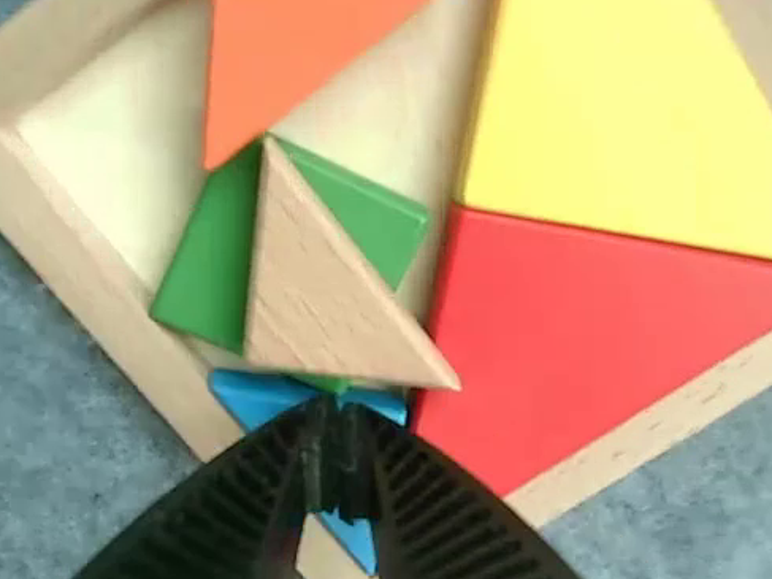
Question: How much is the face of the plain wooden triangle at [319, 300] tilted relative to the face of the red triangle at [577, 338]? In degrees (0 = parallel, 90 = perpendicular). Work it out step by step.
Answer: Normal (right, down, forward): x=0.04, y=0.27, z=-0.96
Other normal: x=0.06, y=0.27, z=-0.96
Result: 1 degree

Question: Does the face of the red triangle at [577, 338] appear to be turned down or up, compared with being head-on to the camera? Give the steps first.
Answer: Normal (right, down, forward): x=0.06, y=0.27, z=-0.96
Result: down

